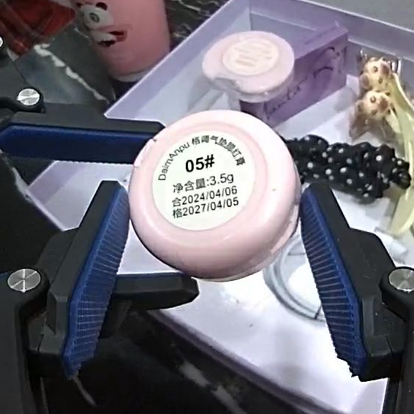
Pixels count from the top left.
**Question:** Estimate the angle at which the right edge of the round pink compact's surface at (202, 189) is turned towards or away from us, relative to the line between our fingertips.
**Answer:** 16 degrees towards us.

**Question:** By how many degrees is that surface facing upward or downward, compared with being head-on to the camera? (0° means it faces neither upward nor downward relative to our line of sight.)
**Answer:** 22 degrees upward.

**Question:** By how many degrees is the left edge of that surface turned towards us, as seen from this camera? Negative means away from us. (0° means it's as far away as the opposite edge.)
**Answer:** -18

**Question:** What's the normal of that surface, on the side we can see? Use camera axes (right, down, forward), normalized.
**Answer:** x=-0.29, y=-0.32, z=-0.90

